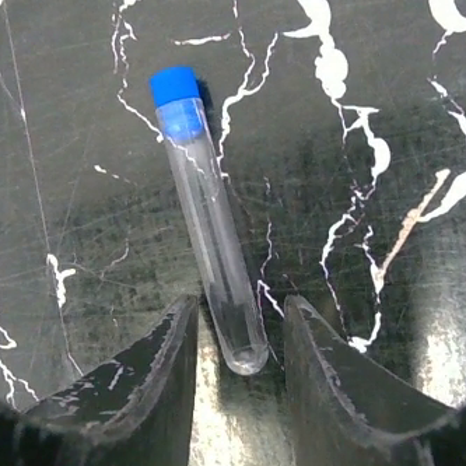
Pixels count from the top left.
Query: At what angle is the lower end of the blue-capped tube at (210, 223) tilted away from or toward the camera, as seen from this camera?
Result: 0°
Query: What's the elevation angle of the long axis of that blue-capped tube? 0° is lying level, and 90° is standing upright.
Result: 2°
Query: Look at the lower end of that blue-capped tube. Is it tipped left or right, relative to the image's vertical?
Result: right
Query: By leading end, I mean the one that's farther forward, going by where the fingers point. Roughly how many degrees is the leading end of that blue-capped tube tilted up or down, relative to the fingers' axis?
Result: up by 43°
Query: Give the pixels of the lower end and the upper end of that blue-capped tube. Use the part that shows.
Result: (249, 375) and (170, 68)
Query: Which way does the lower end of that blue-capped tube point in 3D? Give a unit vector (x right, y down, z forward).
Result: [0.25, 0.97, 0.02]
